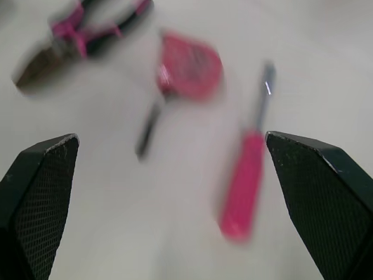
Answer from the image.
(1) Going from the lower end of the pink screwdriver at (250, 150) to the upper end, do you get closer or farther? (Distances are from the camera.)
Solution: Farther.
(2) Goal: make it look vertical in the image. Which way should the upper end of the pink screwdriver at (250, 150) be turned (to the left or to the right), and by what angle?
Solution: Turn it 14 deg to the left.
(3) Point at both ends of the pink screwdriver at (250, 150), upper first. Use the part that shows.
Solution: (272, 63) and (228, 238)
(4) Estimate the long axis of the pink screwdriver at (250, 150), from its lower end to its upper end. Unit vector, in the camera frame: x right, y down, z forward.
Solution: (0.33, -0.74, 0.59)
